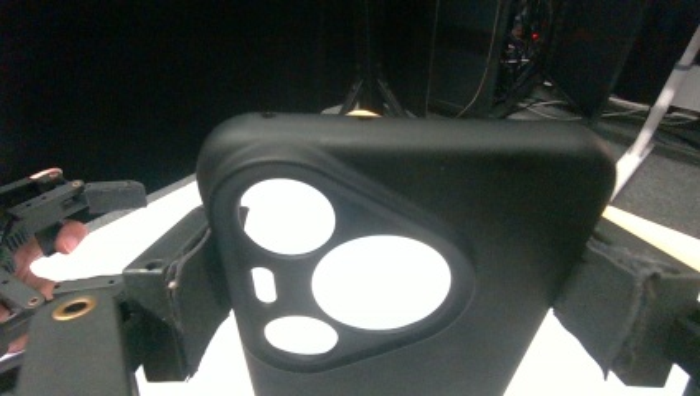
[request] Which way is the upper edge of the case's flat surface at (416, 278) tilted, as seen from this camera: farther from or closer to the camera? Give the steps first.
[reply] Normal (right, down, forward): x=-0.01, y=0.46, z=-0.89
Result: closer to the camera
